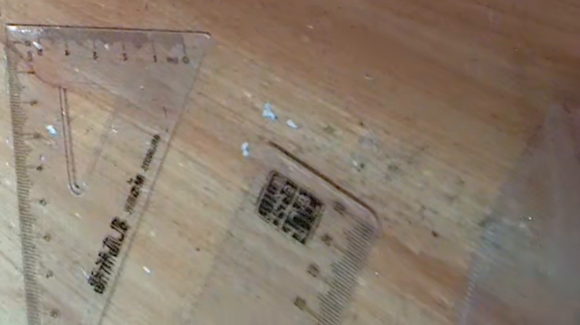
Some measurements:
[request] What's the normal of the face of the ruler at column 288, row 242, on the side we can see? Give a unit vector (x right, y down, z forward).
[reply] [0.18, 0.00, -0.98]
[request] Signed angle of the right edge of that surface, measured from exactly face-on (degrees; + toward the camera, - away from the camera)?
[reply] -9
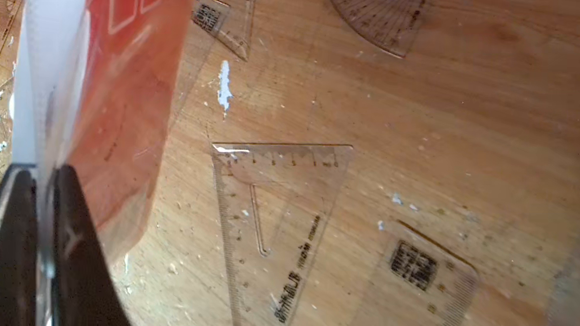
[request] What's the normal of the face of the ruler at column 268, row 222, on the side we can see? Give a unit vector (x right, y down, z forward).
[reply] [0.00, 0.00, -1.00]
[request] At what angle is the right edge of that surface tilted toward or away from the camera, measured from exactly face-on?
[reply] toward by 3 degrees
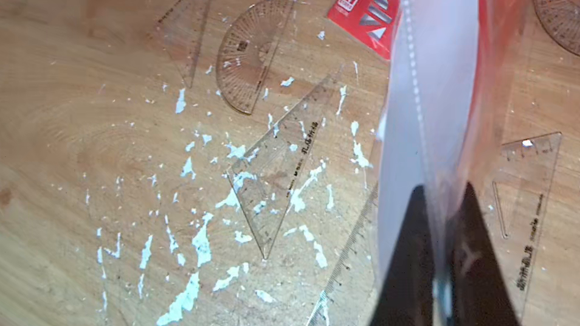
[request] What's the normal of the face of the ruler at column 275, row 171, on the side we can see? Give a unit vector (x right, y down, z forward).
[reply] [-0.51, -0.06, -0.86]
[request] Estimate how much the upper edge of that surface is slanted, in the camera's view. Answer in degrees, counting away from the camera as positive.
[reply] 4
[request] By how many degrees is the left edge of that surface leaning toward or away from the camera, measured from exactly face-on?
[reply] away by 32 degrees
